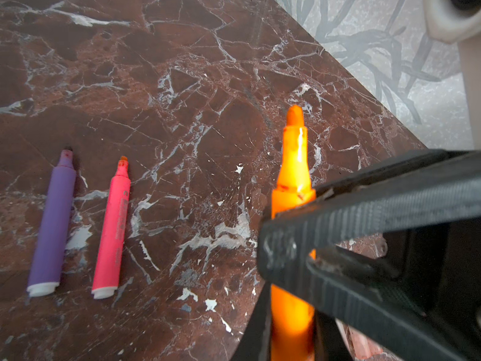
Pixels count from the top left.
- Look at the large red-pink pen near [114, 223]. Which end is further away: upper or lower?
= the upper end
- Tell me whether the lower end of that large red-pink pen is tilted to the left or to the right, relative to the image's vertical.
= to the left
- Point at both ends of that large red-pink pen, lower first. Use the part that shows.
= [103, 298] and [124, 156]
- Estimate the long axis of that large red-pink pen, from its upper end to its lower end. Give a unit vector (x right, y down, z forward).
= x=0.12, y=0.88, z=-0.47
